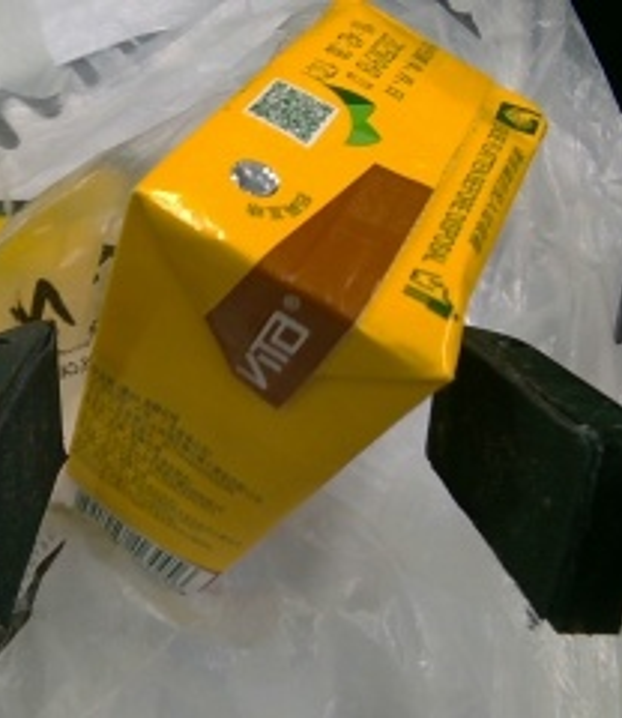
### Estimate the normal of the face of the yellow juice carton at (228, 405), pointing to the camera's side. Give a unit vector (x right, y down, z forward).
(-0.35, 0.65, -0.67)

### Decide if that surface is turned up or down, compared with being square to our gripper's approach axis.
Down

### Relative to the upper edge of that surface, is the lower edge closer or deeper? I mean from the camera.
Deeper

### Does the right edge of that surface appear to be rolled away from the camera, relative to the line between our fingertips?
No

